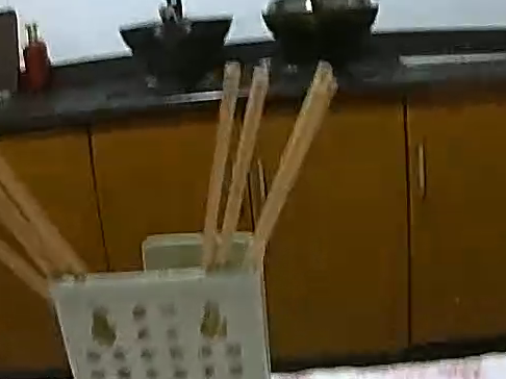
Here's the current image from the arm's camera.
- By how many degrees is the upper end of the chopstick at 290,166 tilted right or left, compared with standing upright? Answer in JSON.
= {"direction": "right", "degrees": 24}
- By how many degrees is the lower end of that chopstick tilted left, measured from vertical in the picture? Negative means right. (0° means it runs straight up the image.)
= 22
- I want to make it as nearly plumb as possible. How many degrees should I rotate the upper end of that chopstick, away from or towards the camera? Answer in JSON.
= {"turn": "away", "degrees": 17}
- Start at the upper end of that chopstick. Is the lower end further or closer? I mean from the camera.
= further
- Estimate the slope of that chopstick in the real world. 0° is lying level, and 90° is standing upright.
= 62 deg
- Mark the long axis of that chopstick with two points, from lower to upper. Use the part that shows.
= 249,267 and 332,65
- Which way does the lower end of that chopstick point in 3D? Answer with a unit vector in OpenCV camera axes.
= [-0.31, 0.82, 0.48]
